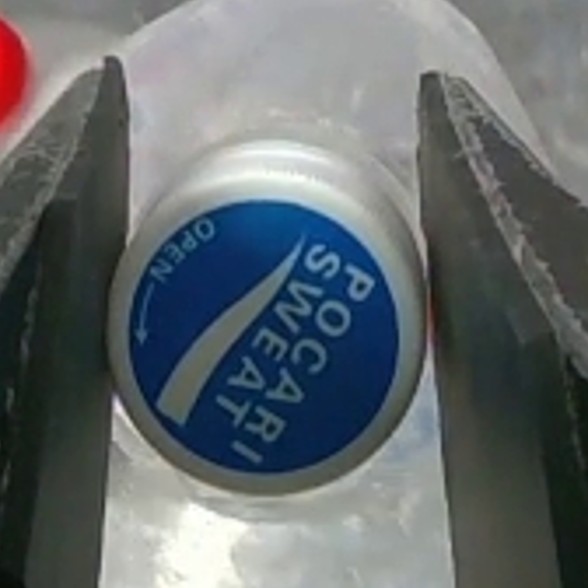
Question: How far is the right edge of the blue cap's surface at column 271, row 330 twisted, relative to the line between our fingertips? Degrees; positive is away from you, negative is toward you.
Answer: -1

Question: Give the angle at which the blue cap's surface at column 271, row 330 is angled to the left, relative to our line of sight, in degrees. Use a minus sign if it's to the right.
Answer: 2

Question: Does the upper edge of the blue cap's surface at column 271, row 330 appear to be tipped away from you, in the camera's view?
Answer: No

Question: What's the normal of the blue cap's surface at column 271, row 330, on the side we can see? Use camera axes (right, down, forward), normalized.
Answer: (-0.02, 0.19, -0.98)

